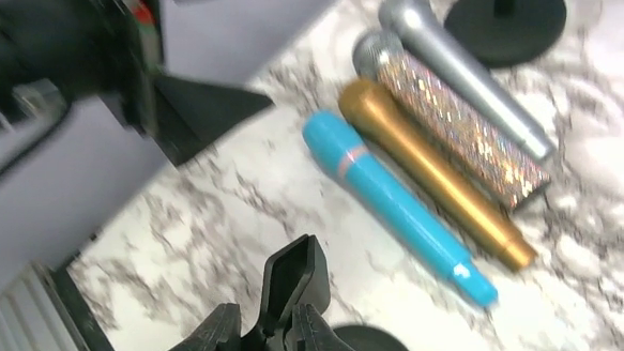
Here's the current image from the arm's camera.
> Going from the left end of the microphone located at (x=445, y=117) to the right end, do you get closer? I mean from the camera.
Yes.
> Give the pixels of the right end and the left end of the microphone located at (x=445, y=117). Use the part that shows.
(x=532, y=197) and (x=360, y=38)
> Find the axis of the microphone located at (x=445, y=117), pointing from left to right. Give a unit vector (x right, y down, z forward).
[0.55, 0.67, -0.50]
